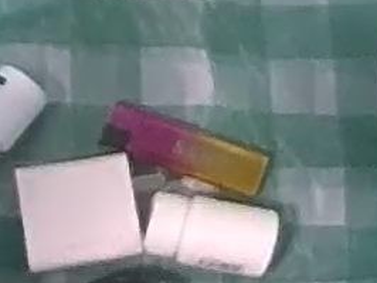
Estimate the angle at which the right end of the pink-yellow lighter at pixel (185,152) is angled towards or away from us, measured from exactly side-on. 5° away
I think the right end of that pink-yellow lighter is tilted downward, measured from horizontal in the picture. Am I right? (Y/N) Y
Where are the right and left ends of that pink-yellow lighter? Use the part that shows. (266,180) and (105,122)
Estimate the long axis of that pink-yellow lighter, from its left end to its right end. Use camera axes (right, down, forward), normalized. (0.93, 0.36, 0.08)
